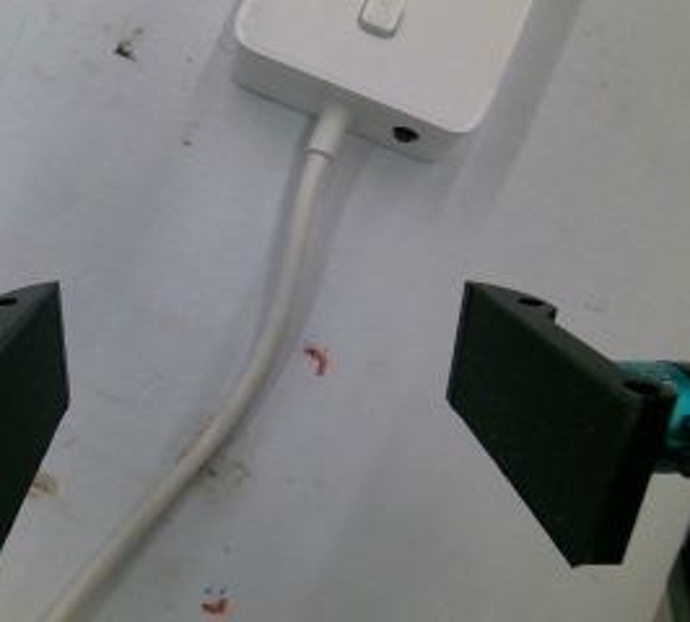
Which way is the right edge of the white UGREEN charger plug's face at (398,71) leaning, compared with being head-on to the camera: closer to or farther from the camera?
Farther
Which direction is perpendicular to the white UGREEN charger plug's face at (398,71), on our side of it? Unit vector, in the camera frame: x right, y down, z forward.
(0.21, -0.04, -0.98)
